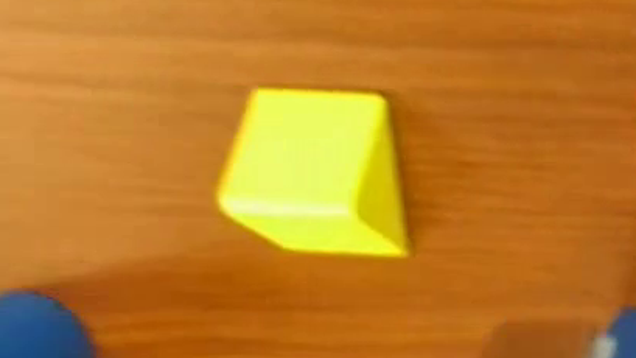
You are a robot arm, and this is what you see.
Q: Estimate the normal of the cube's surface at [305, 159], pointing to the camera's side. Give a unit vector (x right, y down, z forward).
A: [-0.44, -0.41, -0.80]
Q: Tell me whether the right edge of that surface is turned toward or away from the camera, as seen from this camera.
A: Toward.
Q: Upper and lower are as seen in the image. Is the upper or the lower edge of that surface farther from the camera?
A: Upper.
